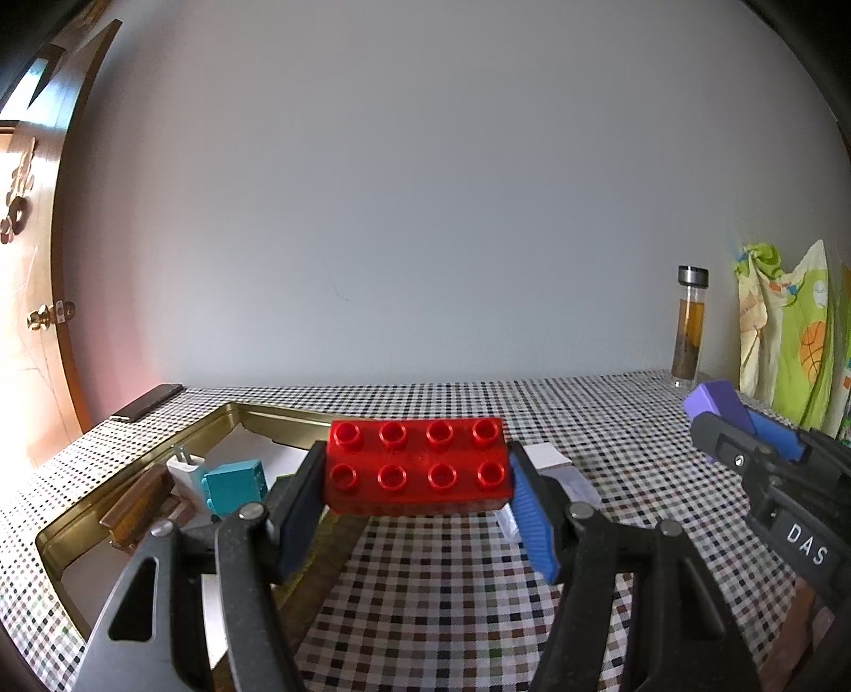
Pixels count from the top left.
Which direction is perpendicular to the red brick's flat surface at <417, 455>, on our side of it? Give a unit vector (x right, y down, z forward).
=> [0.05, -0.62, -0.78]
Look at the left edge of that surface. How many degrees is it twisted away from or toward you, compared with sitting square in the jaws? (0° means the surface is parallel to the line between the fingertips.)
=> 1 degree toward
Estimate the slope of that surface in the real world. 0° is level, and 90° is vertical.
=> 38 degrees
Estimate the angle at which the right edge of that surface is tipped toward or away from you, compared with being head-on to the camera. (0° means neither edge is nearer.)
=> 2 degrees away
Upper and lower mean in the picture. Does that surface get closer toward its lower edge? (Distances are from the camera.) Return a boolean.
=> true
